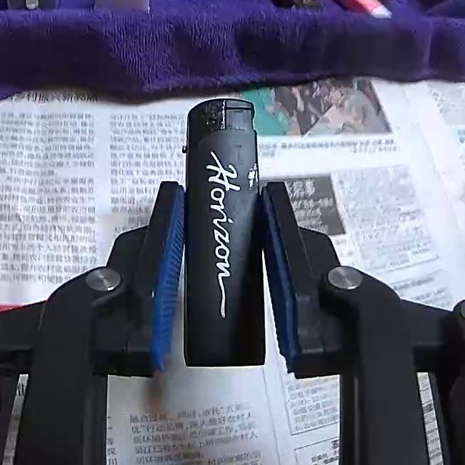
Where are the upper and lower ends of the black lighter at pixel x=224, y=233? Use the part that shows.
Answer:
x=224, y=98 and x=224, y=367
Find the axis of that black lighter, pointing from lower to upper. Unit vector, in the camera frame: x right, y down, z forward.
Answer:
x=0.00, y=-0.98, z=0.19
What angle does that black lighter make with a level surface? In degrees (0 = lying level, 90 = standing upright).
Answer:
9°
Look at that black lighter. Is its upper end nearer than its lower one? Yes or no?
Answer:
no
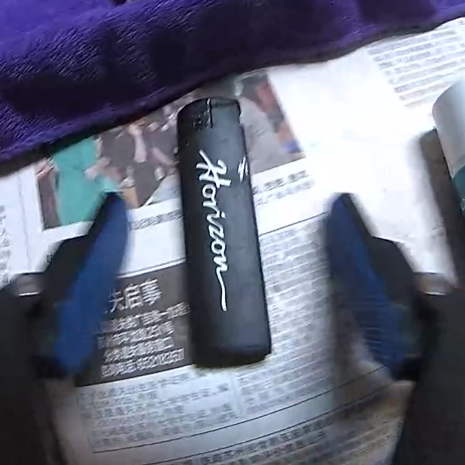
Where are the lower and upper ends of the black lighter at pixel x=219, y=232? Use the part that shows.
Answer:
x=233, y=365 and x=206, y=98
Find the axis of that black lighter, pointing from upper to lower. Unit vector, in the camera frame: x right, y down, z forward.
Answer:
x=0.11, y=0.96, z=-0.25
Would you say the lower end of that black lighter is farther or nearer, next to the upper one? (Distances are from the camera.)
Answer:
nearer
